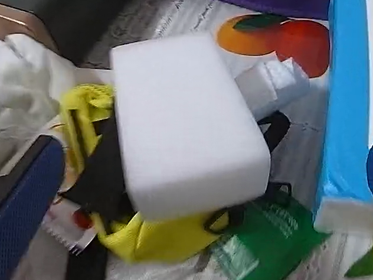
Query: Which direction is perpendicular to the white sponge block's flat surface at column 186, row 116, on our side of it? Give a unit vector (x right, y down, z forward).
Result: [-0.16, -0.54, -0.83]
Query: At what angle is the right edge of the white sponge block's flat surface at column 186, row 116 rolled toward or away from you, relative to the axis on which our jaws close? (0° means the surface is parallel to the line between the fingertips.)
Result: 6° toward me
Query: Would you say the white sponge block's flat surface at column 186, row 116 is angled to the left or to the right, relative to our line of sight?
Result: To the left
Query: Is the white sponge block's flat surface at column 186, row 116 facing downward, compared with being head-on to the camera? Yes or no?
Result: No
